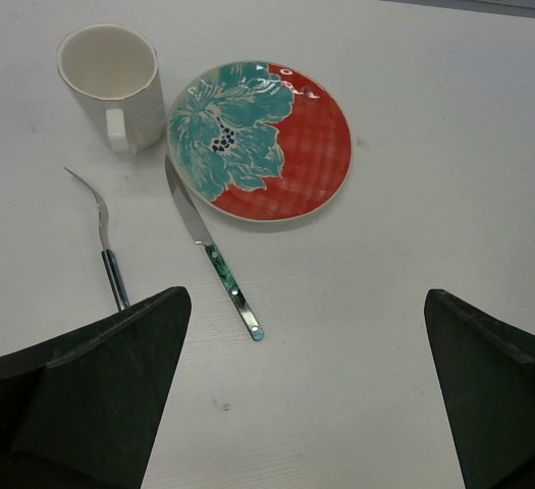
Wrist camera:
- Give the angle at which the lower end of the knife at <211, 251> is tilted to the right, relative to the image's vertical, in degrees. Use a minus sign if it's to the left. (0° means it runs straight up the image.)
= 29
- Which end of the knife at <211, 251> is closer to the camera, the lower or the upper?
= The lower end
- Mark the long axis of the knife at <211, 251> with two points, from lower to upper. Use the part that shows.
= <261, 339> and <159, 158>
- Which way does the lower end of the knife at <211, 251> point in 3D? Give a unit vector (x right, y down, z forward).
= x=0.49, y=0.83, z=-0.26
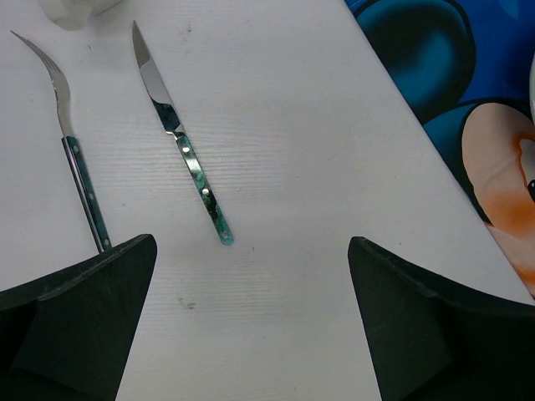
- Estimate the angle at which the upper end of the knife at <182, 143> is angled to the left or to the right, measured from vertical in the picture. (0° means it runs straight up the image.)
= 25° to the left
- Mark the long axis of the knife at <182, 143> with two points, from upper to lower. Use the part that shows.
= <126, 24> and <230, 244>
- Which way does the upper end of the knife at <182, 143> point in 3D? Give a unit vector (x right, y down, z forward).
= x=-0.43, y=-0.90, z=-0.03
